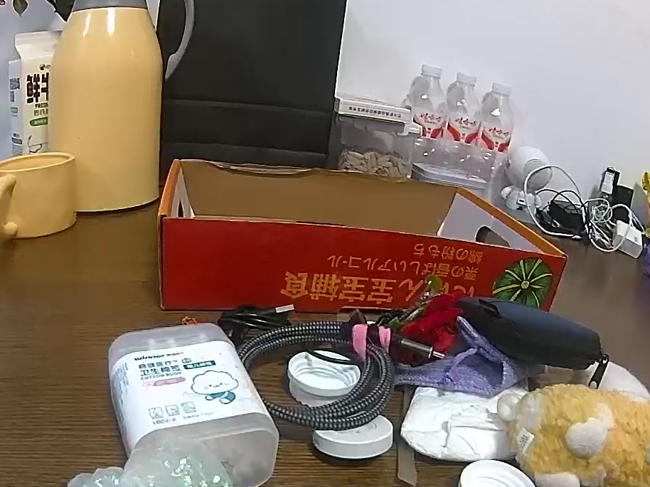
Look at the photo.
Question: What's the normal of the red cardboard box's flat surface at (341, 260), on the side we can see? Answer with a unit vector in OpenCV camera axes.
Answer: x=0.21, y=0.37, z=-0.90

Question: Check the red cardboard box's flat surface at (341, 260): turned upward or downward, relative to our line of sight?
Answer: Down.

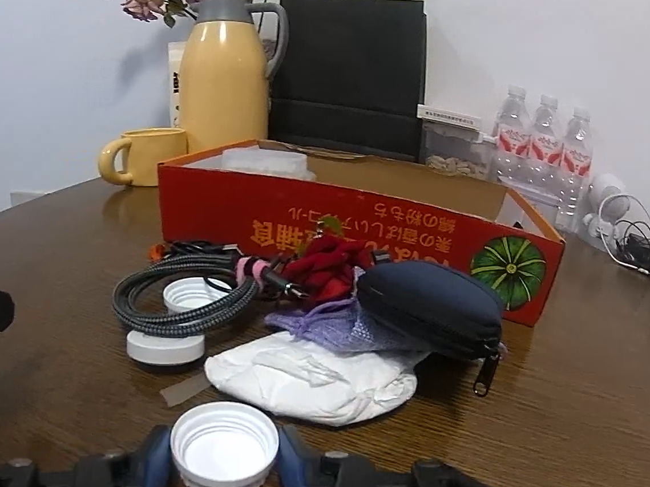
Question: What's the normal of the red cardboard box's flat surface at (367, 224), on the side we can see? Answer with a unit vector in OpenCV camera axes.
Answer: x=-0.23, y=0.35, z=-0.91

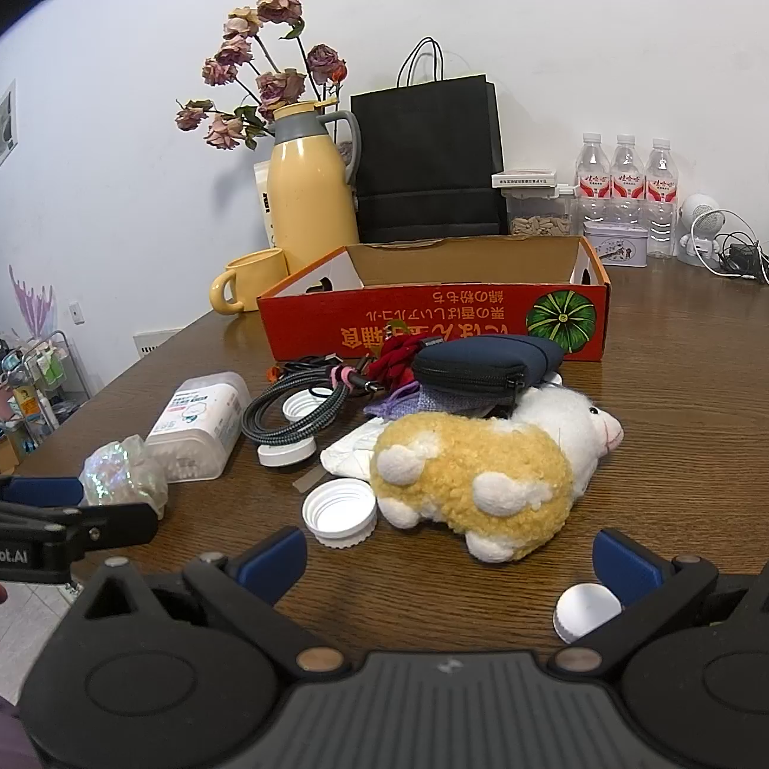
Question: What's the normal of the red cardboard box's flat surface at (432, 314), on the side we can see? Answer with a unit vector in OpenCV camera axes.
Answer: x=-0.29, y=0.53, z=-0.80

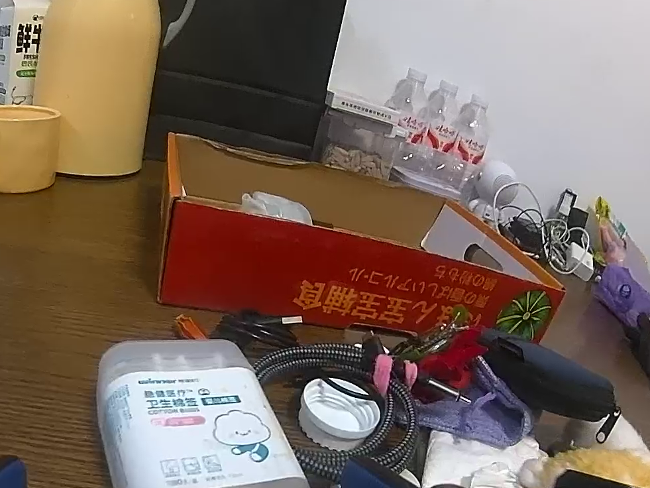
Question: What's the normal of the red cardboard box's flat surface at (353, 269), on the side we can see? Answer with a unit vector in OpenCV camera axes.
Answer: x=0.26, y=0.43, z=-0.86

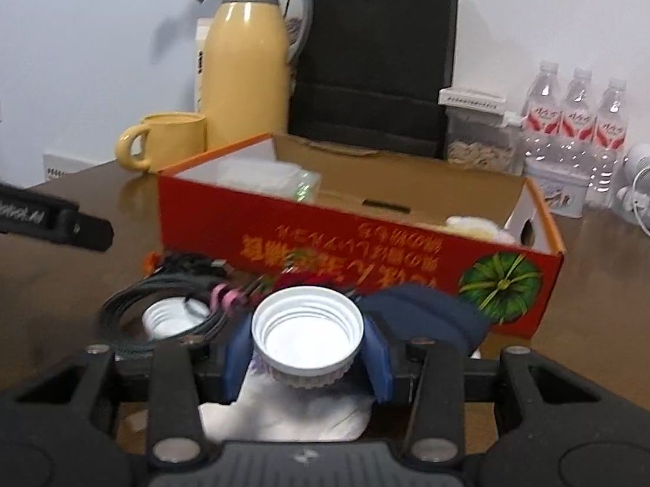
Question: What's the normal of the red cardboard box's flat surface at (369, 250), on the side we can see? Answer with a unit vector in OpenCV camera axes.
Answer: x=-0.32, y=0.41, z=-0.85

